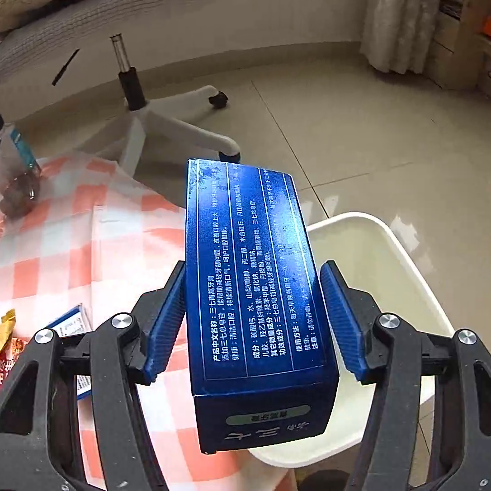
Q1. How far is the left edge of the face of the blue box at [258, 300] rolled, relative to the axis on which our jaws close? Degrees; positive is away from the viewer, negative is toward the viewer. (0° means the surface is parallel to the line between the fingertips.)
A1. -12

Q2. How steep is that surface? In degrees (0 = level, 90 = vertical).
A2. 15°

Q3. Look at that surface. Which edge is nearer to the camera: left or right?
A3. Left

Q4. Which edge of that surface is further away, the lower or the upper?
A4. Upper

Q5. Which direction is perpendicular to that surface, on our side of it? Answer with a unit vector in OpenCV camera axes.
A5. (0.18, -0.52, -0.83)

